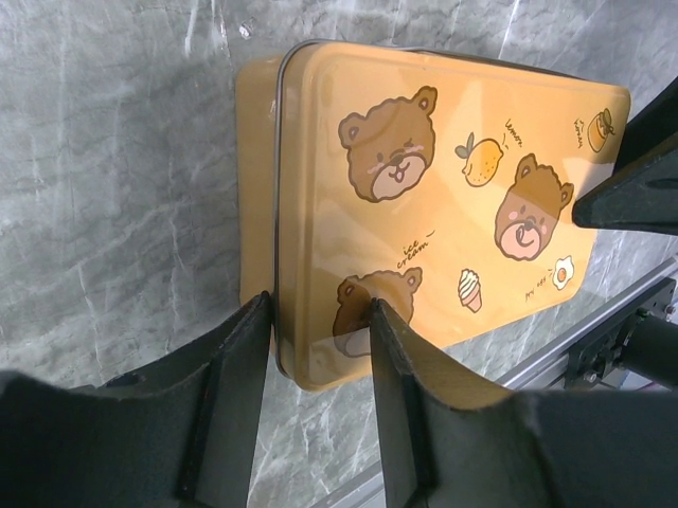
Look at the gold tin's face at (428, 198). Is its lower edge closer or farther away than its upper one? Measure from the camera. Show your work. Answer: Normal (right, down, forward): (0.55, 0.30, -0.78)
Result: Farther away
